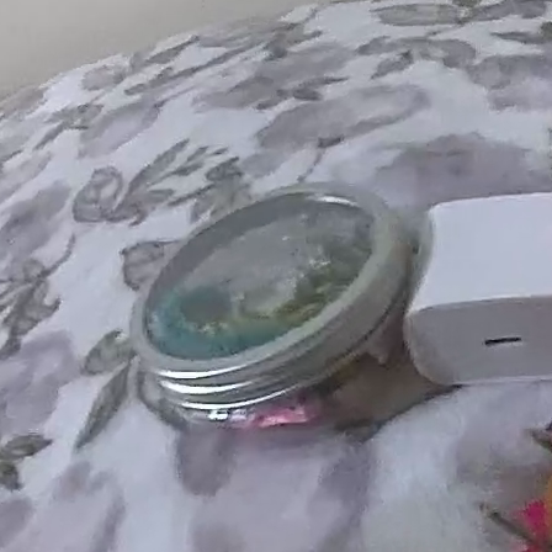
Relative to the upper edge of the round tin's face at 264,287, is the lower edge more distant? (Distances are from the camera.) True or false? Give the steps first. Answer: Normal (right, down, forward): (-0.37, -0.72, -0.58)
Result: False.
